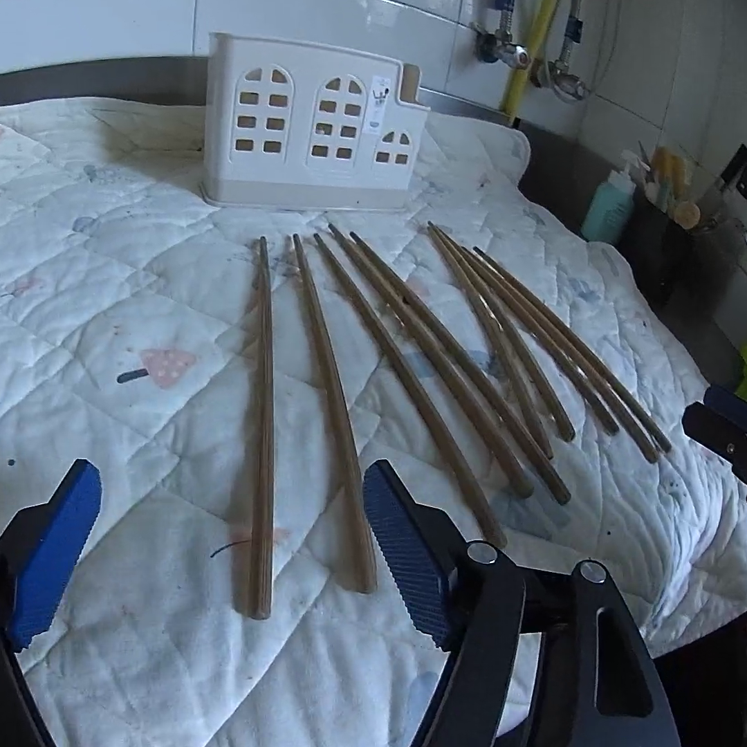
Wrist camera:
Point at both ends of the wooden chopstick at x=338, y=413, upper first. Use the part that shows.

x=295, y=234 and x=369, y=593

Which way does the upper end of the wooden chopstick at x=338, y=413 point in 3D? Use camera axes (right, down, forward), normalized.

(-0.23, -0.74, 0.63)

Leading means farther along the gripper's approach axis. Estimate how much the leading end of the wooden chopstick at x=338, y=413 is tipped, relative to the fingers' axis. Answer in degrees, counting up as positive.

30

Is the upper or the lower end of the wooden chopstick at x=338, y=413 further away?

The upper end

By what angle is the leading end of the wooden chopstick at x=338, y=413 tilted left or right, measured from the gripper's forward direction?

Left by 1 deg

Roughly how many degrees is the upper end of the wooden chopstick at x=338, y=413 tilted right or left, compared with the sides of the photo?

Left by 12 deg

